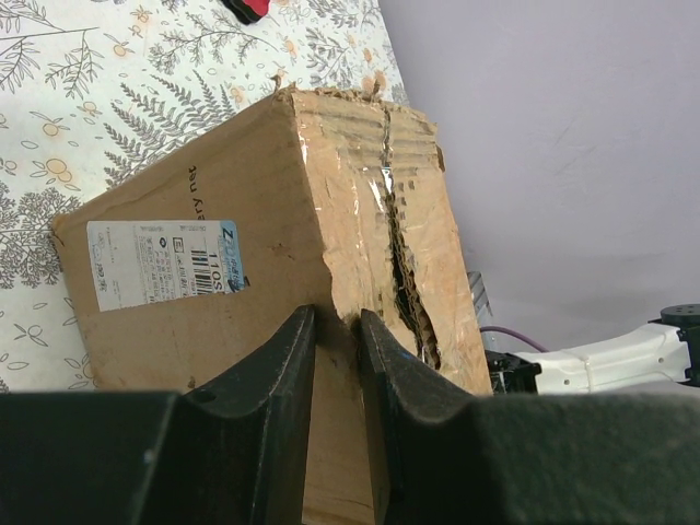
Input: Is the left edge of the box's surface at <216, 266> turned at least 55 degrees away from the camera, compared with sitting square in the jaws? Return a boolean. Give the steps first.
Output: Normal (right, down, forward): (-0.55, 0.20, -0.81)
Line between the fingertips: (1.00, 0.00, 0.02)
Result: False
